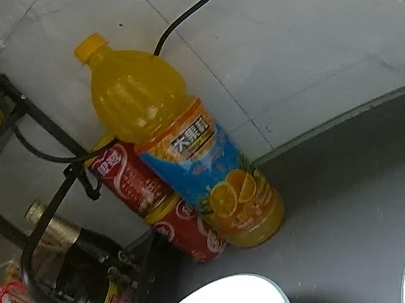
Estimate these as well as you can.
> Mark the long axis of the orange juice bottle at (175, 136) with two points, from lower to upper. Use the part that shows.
(267, 239) and (83, 40)
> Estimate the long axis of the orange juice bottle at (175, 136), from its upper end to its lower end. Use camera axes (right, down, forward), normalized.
x=0.64, y=0.73, z=0.22
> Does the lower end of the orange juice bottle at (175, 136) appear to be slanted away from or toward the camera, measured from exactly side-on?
away from the camera
